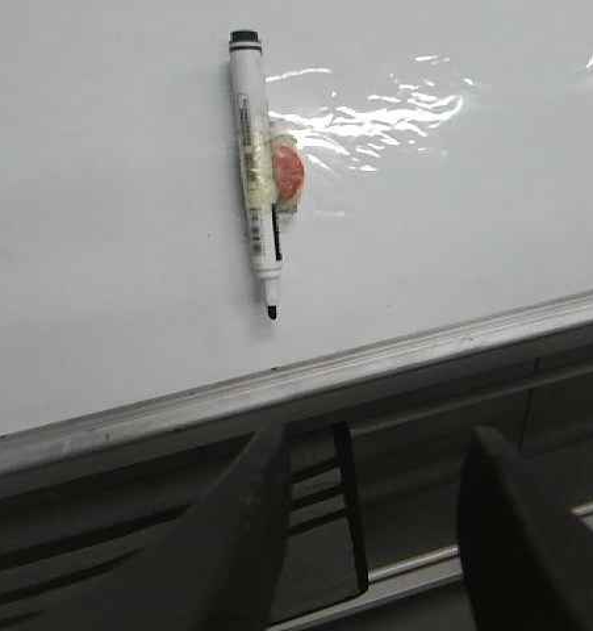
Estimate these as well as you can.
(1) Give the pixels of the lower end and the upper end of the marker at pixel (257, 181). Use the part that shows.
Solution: (270, 319) and (242, 30)
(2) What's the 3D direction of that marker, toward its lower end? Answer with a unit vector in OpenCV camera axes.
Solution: [0.08, 0.97, 0.24]
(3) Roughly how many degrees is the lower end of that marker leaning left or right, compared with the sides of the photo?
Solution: 6° right
